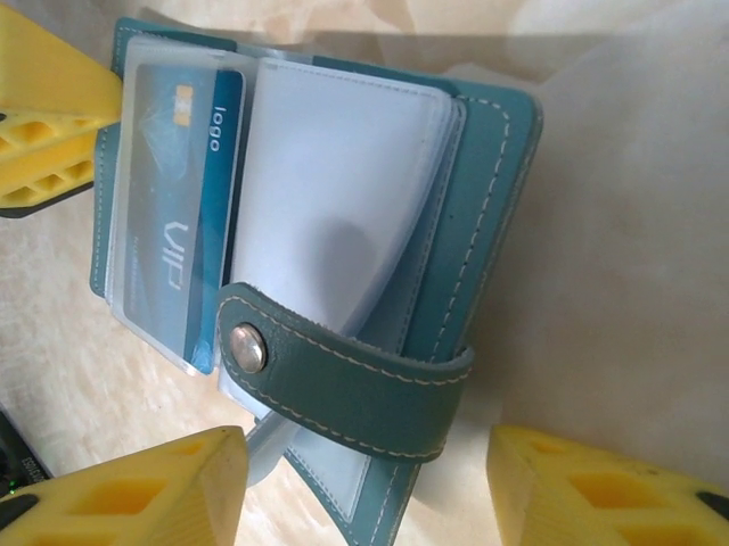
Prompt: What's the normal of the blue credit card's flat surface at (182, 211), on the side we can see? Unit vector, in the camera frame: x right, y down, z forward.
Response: (-0.59, 0.09, -0.80)

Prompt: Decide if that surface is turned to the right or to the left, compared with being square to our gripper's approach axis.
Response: to the left

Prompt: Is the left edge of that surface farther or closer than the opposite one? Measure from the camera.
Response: farther

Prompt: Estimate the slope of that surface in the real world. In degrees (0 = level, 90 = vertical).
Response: 3 degrees

